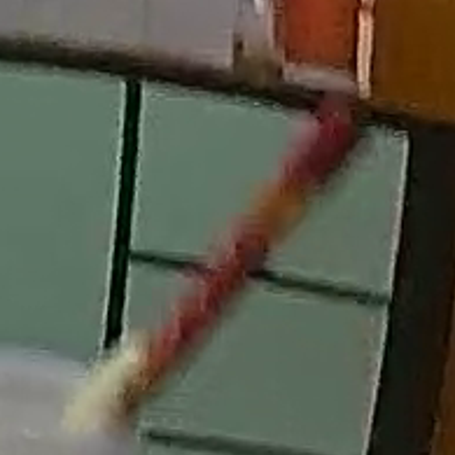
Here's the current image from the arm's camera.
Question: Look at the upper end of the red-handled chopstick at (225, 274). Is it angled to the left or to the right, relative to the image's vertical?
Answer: to the right

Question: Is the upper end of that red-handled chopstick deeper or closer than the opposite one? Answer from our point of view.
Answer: closer

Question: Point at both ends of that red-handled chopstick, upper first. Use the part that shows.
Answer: (360, 107) and (85, 440)

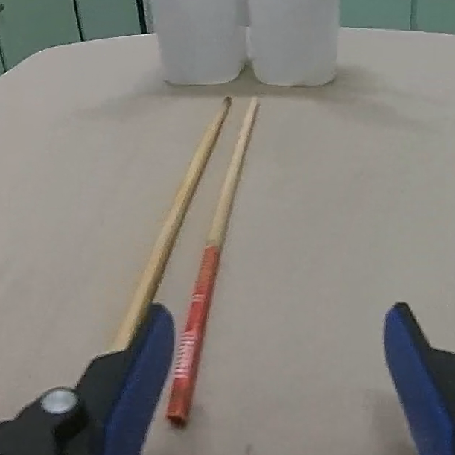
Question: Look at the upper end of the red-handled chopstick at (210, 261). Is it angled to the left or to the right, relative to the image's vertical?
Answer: to the right

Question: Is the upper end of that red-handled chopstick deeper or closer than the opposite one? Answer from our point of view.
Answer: deeper

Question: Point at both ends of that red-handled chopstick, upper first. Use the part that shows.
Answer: (254, 97) and (173, 425)

